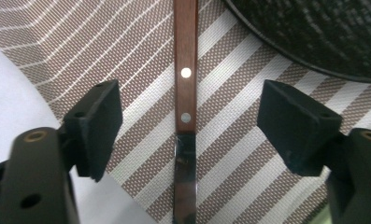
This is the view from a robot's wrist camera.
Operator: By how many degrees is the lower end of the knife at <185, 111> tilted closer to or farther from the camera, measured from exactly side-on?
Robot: 0°
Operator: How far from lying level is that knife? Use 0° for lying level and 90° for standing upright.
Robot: 2°
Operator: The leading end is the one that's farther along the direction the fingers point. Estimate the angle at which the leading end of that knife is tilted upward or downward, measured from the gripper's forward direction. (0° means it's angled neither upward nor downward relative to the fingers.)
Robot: upward by 73°
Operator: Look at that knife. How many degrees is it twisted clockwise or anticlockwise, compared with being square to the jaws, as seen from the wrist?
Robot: 0°
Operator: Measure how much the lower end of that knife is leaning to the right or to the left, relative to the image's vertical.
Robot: 0°
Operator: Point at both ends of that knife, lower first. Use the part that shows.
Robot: <185, 223> and <185, 0>
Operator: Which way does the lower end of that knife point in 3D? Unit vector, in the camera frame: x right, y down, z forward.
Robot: x=0.00, y=1.00, z=0.00
